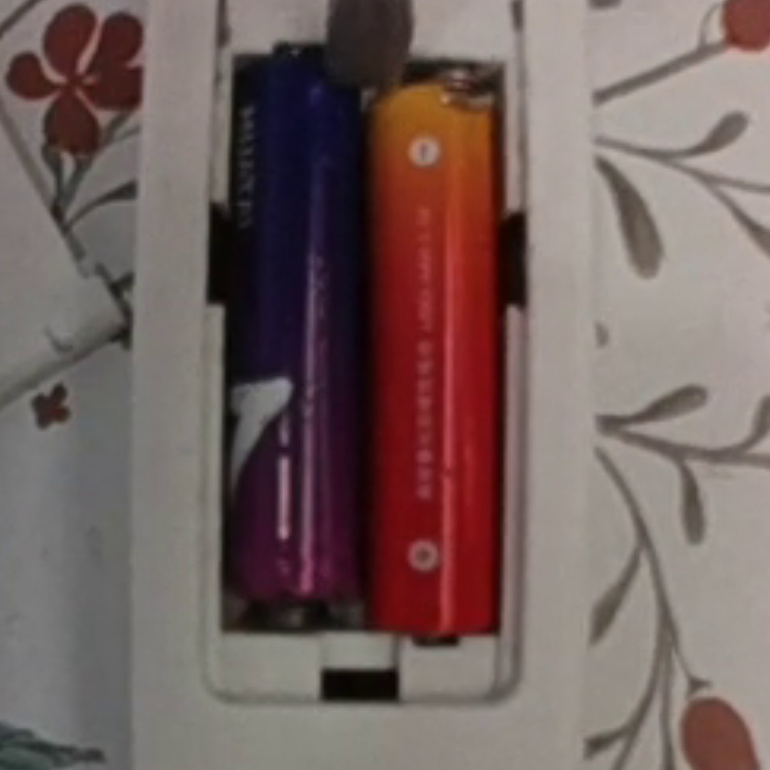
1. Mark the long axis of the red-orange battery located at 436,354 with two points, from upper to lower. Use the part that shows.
432,71 and 436,638
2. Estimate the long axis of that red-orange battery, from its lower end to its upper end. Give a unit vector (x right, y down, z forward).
[0.00, -0.99, 0.12]
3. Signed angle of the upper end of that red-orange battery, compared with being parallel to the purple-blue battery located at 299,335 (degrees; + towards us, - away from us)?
0
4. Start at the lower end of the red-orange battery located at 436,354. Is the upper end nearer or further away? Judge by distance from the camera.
further away
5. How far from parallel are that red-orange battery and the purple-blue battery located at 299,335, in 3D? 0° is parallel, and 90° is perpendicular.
1°
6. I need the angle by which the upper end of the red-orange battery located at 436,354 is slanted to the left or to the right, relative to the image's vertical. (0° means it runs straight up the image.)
0°
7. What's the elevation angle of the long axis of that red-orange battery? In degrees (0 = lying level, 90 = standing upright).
0°
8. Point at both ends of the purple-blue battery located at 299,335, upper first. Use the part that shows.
300,48 and 301,622
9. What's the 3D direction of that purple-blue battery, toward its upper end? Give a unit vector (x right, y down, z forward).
[-0.01, -0.99, 0.13]
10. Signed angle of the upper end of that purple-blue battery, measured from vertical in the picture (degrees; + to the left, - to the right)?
0
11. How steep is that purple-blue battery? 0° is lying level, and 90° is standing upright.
1°
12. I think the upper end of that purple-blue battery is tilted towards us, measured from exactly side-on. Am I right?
no
